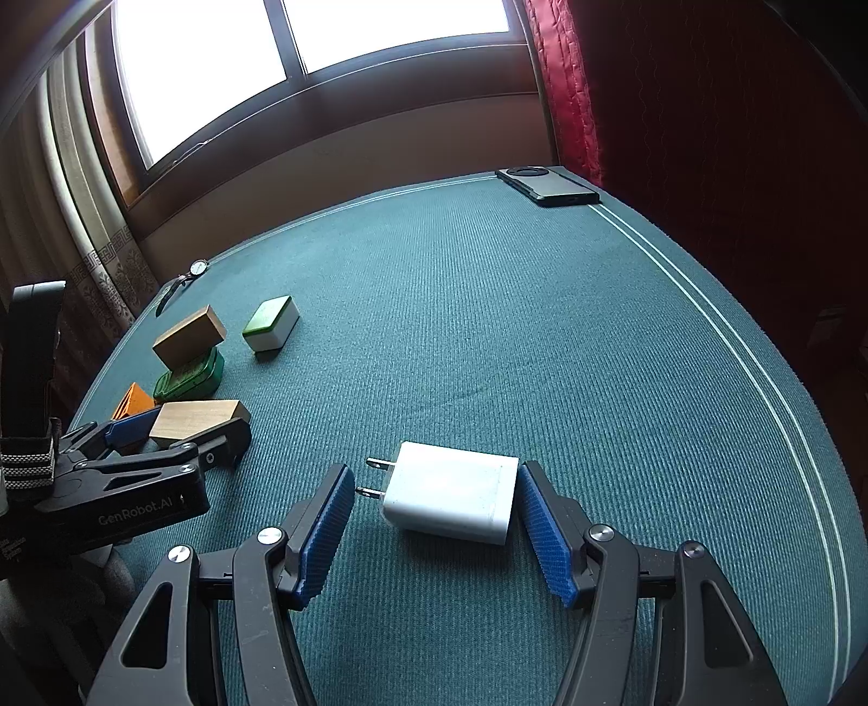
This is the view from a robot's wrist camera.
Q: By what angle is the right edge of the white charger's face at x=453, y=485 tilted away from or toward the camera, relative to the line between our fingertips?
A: 7 deg toward
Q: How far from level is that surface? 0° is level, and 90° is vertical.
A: 6 deg
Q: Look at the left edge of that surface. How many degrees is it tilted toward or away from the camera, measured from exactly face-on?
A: 4 deg away
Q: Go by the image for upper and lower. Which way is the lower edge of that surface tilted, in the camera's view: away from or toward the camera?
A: Toward
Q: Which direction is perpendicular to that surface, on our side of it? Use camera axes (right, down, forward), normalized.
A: x=-0.12, y=-0.67, z=-0.73
